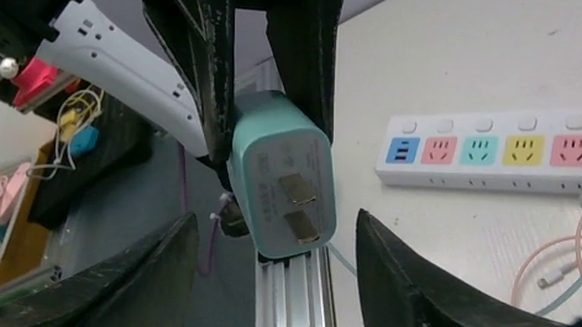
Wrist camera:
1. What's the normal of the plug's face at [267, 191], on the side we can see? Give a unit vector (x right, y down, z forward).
[0.25, 0.29, -0.92]
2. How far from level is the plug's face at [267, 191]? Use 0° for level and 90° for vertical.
72 degrees
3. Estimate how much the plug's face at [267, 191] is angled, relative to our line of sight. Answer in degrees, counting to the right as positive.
13
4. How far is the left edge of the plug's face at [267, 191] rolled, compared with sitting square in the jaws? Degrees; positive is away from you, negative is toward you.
-16
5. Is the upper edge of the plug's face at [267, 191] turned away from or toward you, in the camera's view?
toward me
